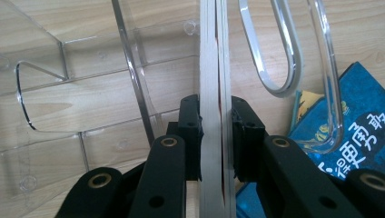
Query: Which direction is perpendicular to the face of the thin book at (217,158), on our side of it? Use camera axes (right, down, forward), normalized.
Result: x=0.13, y=-0.24, z=-0.96
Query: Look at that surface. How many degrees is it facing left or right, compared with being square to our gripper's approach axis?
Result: 9° right
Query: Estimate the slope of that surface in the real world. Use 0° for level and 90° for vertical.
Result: 10°
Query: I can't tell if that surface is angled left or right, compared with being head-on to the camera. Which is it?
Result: right
